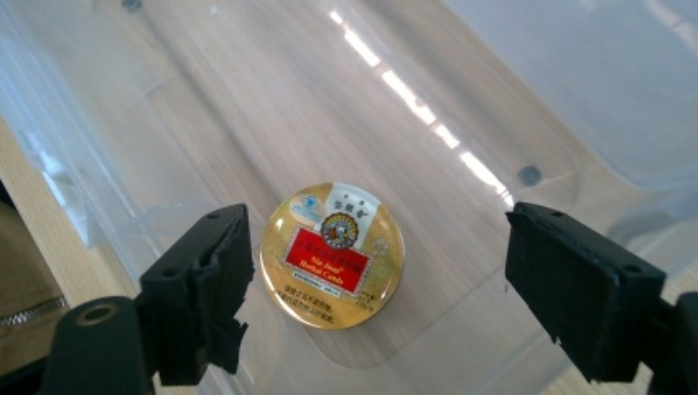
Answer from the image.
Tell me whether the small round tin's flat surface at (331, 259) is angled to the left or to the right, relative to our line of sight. Left
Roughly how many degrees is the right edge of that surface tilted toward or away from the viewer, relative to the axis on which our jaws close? 7° toward
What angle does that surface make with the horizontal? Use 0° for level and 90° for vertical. 2°
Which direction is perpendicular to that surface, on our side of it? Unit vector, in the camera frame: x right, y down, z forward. [-0.11, -0.21, -0.97]
